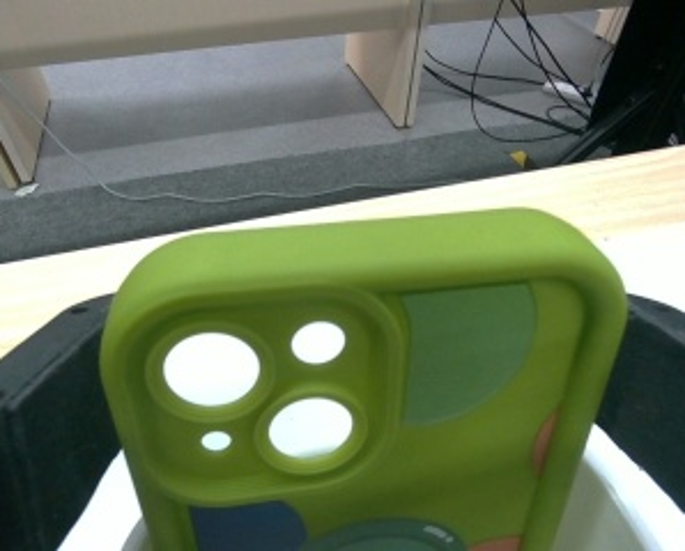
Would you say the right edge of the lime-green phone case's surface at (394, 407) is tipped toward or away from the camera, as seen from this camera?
Away from the camera
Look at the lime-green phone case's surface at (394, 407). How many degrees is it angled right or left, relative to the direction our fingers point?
Right by 5°
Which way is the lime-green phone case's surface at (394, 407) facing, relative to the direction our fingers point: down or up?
Down
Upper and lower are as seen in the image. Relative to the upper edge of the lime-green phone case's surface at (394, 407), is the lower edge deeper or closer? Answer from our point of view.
Deeper
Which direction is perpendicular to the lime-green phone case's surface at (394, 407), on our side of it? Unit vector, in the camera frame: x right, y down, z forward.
[0.13, 0.44, -0.89]
